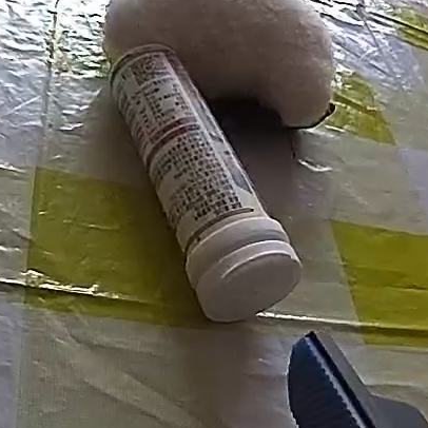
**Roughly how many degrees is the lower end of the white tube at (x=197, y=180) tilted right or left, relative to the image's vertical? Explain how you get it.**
Ends: lower (x=258, y=313); upper (x=133, y=49)
Result: Right by 25°

